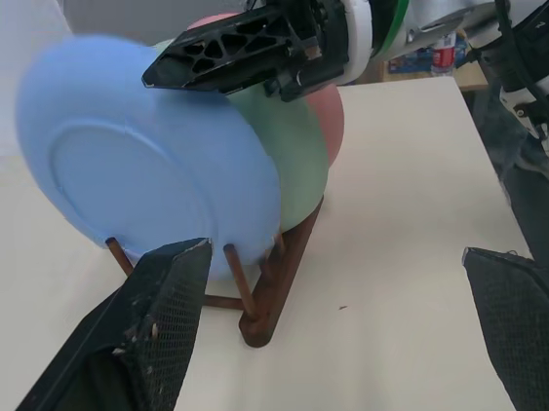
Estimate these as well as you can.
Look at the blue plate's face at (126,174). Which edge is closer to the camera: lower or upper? upper
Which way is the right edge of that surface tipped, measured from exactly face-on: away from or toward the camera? toward
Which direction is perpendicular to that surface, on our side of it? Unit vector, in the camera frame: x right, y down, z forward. [-0.31, 0.63, -0.71]
